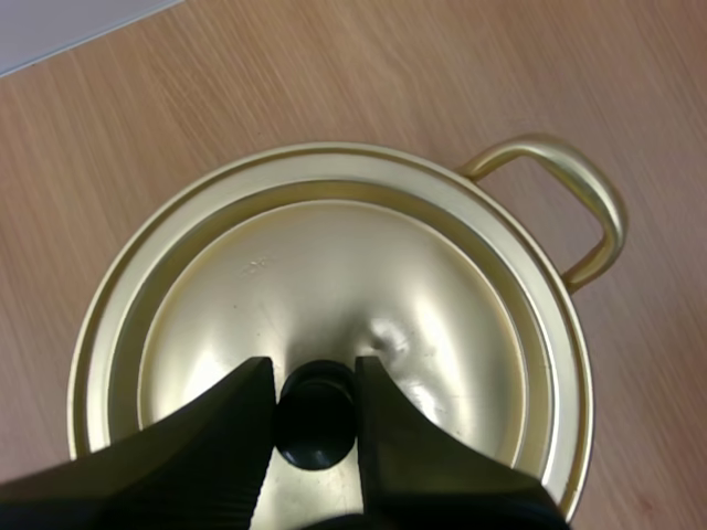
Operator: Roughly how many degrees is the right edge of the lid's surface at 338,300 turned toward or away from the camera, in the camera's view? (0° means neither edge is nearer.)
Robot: 6 deg toward the camera.
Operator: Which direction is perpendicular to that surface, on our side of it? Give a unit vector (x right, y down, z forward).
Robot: (-0.07, -0.05, -1.00)
